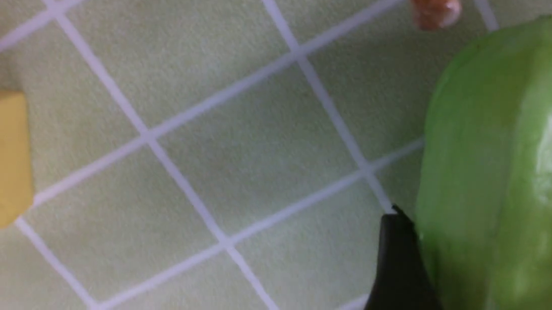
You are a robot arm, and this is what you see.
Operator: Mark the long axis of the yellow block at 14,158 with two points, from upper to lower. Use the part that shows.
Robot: 12,91 and 16,225
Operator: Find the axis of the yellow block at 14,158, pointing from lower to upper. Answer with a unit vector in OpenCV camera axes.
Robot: (0.11, -0.95, -0.30)
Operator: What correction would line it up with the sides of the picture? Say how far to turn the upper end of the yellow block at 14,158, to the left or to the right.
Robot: Turn it 2 degrees right.
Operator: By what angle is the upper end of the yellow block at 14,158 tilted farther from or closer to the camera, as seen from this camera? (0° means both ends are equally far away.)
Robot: 19 degrees closer.
